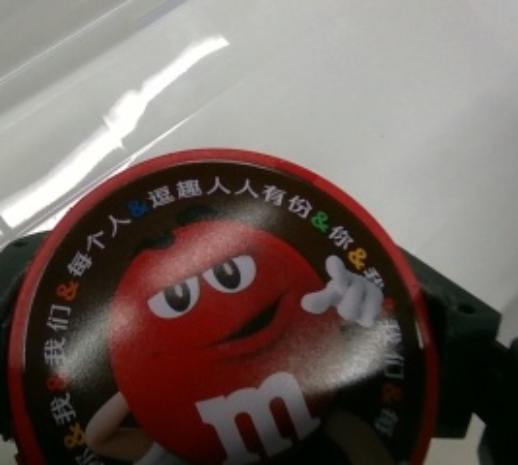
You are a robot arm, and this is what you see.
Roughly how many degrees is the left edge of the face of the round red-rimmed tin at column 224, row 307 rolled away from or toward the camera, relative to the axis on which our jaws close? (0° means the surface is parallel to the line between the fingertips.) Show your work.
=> Normal (right, down, forward): [0.26, -0.16, -0.95]
Line between the fingertips: [0.97, 0.00, 0.23]
Result: Toward by 2°.
